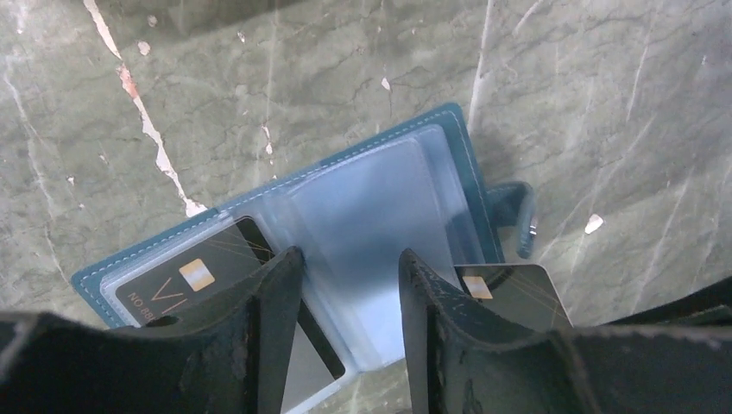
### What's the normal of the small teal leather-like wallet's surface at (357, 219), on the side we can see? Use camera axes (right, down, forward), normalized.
x=0.18, y=0.25, z=-0.95

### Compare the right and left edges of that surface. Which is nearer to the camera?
left

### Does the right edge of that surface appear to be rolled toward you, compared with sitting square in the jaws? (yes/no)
no

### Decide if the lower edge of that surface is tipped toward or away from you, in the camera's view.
away

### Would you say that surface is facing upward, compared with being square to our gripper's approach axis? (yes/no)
yes

